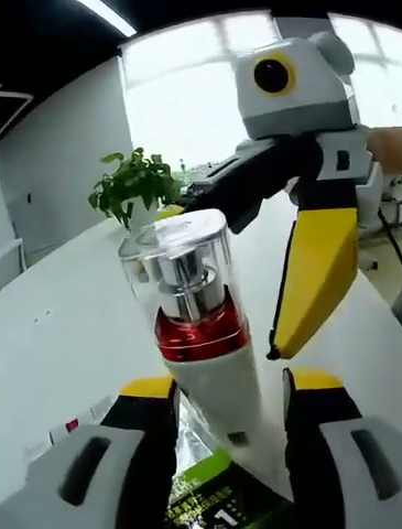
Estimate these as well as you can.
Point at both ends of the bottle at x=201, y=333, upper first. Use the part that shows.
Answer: x=164, y=218 and x=244, y=443
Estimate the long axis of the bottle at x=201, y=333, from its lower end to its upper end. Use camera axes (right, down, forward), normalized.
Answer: x=-0.26, y=-0.92, z=-0.31
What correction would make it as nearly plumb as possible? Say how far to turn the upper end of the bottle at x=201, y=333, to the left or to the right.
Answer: 0 deg
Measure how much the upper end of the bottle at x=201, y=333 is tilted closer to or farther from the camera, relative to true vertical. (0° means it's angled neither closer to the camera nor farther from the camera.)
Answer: 6 deg farther
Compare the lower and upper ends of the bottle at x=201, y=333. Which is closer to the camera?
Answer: upper
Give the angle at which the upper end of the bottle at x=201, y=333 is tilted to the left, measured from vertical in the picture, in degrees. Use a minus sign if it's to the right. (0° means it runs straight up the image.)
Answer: 20
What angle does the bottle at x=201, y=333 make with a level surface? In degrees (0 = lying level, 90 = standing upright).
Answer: 84 deg
